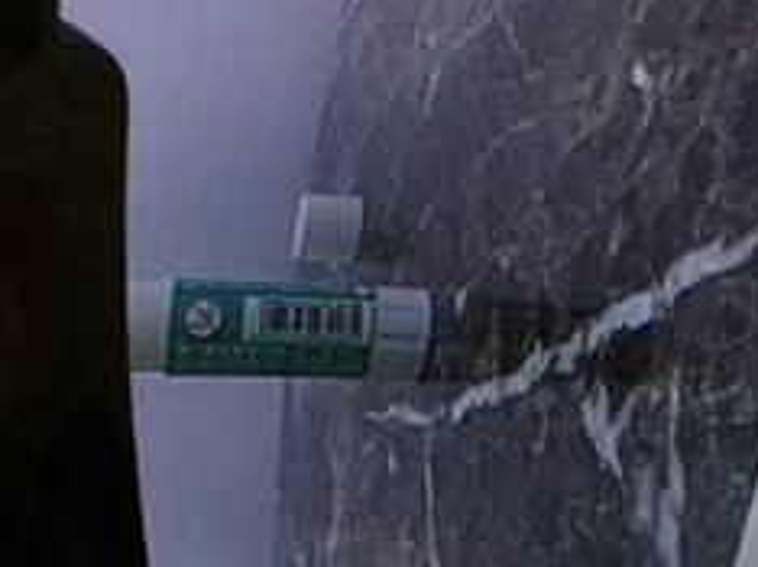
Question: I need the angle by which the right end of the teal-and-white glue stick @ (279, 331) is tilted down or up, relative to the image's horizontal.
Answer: 3 degrees down

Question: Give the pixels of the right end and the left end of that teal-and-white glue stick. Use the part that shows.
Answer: (430, 340) and (126, 326)

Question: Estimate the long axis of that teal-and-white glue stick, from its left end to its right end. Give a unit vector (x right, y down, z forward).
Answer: [0.97, 0.12, 0.21]

